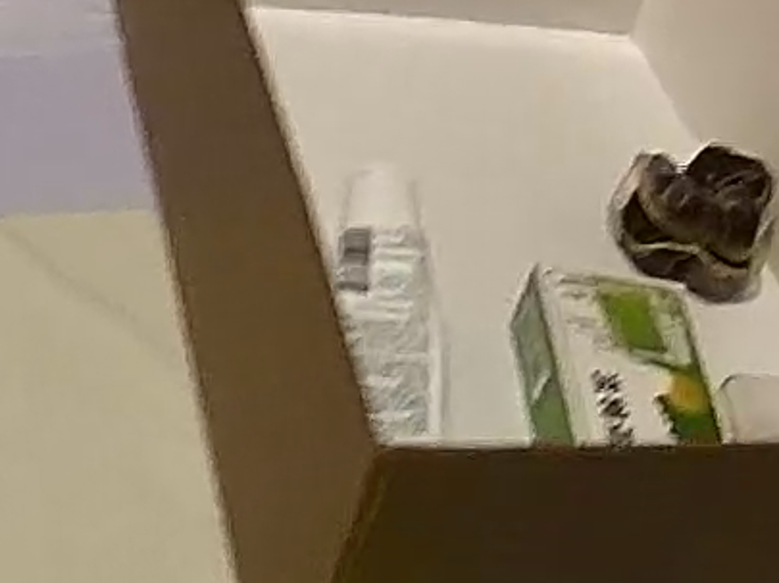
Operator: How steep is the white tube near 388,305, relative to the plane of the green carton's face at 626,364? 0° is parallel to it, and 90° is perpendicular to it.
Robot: 13 degrees
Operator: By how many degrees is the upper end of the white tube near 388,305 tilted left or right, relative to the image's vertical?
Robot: 8 degrees left
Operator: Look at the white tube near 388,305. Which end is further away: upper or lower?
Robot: Upper
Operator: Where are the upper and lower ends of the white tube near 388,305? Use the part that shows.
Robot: 367,166 and 406,445
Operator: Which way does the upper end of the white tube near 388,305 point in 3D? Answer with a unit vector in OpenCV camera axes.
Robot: [-0.12, -0.85, 0.52]
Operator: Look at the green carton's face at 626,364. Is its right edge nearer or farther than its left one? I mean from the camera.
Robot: Farther
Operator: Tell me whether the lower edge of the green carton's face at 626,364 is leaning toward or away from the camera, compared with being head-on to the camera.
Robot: Toward
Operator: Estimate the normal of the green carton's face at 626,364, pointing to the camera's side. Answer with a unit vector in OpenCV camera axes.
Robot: [0.25, -0.71, -0.66]
